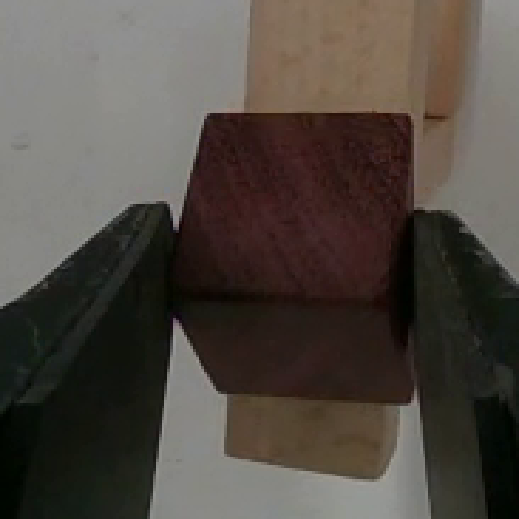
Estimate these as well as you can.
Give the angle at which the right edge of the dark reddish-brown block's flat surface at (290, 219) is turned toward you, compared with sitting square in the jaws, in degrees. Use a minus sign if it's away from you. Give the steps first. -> Normal (right, down, forward): (-0.16, -0.38, -0.91)
Line between the fingertips: (1.00, 0.00, -0.07)
Result: 6
